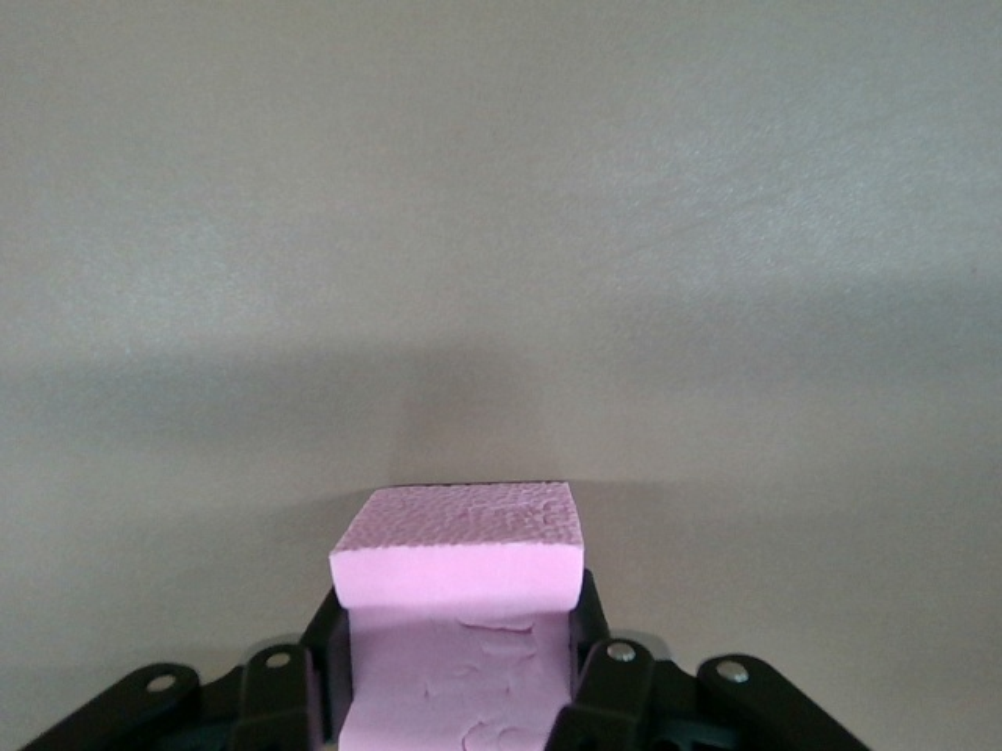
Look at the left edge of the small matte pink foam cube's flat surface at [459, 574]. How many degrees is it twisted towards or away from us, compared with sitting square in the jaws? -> away from us by 2°
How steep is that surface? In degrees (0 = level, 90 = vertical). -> 6°
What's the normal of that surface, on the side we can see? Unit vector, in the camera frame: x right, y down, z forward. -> x=-0.04, y=0.01, z=-1.00
